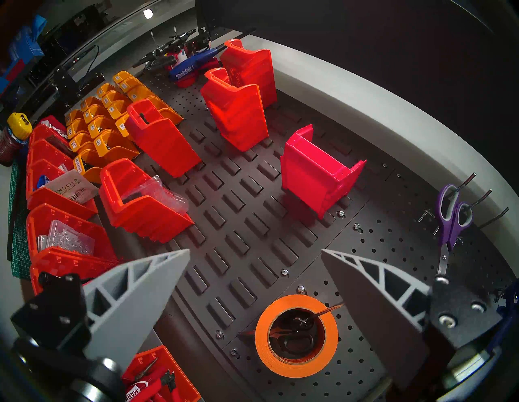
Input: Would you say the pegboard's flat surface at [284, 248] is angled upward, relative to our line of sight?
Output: Yes
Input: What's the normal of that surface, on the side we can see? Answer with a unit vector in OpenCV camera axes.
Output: x=-0.14, y=-0.41, z=-0.90
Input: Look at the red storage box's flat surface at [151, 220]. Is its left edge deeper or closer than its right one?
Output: Closer
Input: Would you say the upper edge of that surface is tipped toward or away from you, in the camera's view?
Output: Toward
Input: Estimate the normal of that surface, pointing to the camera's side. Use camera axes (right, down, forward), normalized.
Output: x=0.58, y=0.73, z=-0.36
